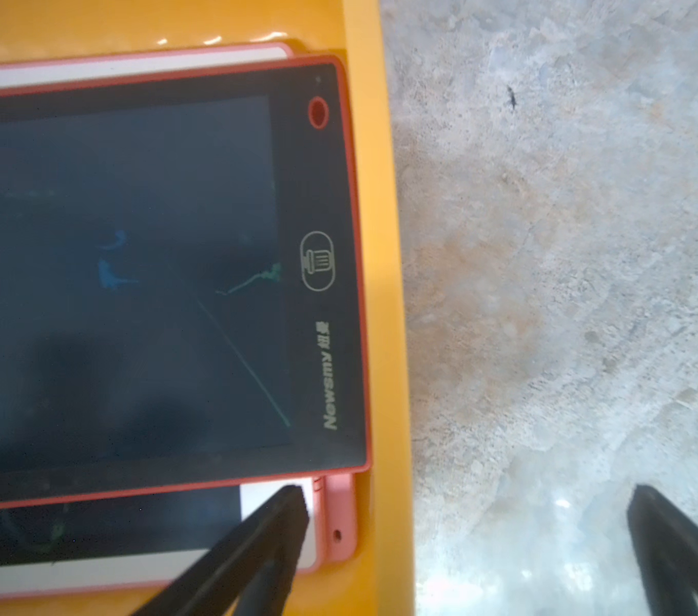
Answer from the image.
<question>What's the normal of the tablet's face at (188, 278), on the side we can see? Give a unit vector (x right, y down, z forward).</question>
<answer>[-0.32, 0.03, -0.95]</answer>
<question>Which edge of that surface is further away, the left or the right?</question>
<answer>Left</answer>
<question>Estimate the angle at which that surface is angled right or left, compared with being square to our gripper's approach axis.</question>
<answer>Right by 2 degrees</answer>
